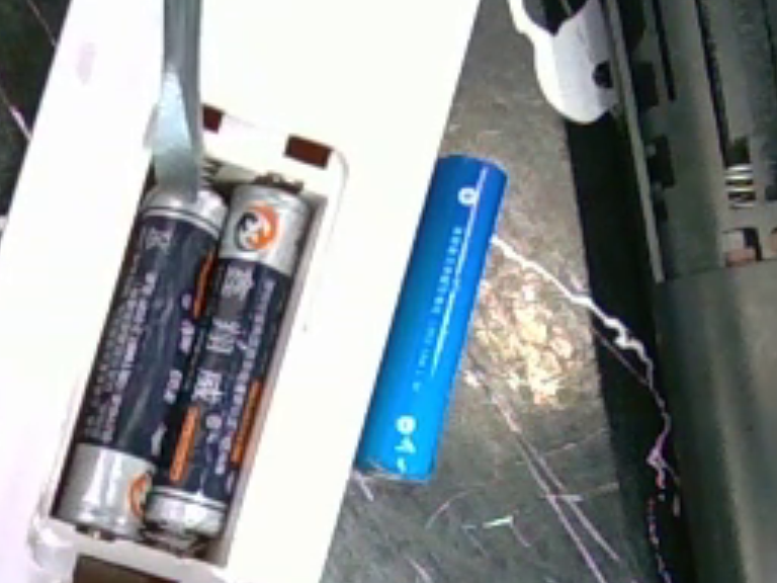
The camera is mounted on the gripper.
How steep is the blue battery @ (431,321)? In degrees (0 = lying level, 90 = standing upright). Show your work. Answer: Ends: lower (389,477); upper (475,158)
Axis, upper to lower (right, down, forward): x=-0.24, y=0.95, z=-0.22
Up: x=0.38, y=-0.13, z=-0.92
Result: 0°
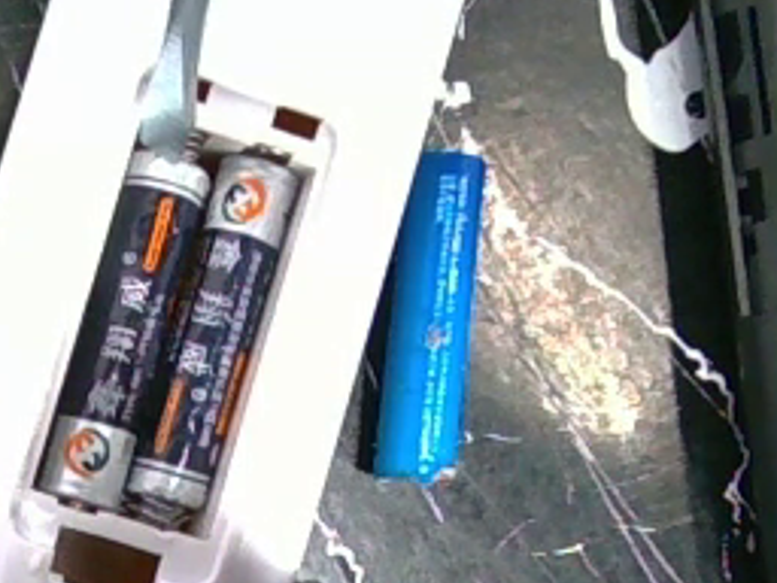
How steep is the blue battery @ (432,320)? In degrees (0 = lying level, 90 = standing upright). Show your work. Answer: Ends: upper (454,152); lower (410,481)
Axis, lower to upper (right, down, forward): x=0.11, y=-0.99, z=0.13
Up: x=0.36, y=-0.11, z=-0.93
Result: 2°
